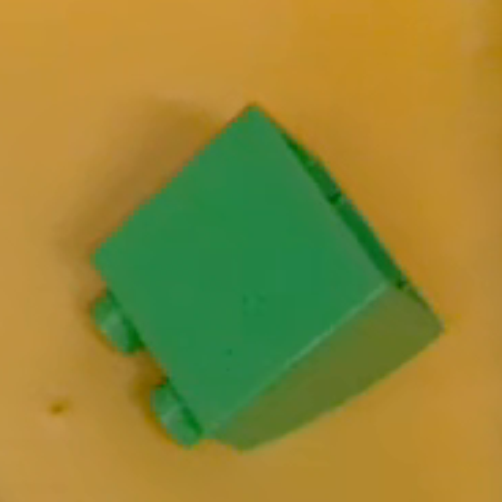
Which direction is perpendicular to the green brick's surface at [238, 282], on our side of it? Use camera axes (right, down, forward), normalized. x=-0.27, y=-0.25, z=-0.93
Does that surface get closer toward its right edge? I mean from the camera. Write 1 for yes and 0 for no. 1
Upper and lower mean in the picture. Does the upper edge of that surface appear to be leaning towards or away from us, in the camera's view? away
